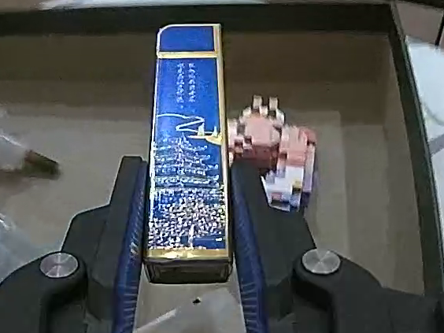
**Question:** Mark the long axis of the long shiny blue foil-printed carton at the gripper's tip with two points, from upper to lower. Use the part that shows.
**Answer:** <187, 24> and <187, 283>

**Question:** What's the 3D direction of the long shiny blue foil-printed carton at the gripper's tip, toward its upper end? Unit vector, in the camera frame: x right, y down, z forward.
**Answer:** [-0.04, -0.88, 0.48]

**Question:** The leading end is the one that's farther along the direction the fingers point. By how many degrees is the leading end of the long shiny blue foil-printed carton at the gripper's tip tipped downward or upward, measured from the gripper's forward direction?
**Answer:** 33 degrees up

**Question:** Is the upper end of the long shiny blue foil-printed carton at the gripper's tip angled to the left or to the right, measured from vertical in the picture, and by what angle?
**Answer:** 0 degrees

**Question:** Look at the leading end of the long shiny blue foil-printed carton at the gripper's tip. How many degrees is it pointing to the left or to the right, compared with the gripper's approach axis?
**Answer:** 0 degrees

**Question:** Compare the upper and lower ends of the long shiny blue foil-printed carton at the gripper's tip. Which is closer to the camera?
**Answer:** lower

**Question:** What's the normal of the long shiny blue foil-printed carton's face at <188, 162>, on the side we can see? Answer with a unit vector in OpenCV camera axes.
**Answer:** [0.03, -0.47, -0.88]

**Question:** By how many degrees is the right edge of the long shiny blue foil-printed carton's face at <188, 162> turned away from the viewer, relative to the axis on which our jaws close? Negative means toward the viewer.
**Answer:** -2

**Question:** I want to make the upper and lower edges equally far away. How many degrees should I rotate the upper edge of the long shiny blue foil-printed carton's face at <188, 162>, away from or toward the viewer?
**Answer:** turn it 29 degrees toward the viewer

